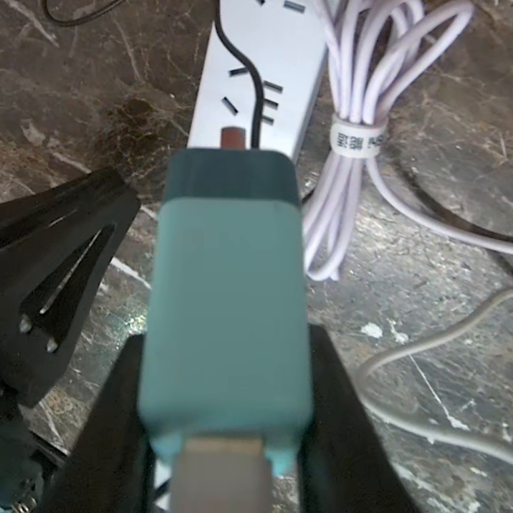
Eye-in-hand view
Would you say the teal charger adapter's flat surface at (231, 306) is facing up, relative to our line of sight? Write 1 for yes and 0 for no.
1
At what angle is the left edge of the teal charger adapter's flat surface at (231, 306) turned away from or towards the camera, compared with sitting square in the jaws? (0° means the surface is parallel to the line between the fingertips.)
1° away from the camera
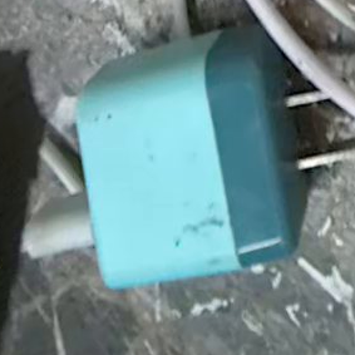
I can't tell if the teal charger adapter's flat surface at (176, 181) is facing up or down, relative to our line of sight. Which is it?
Down
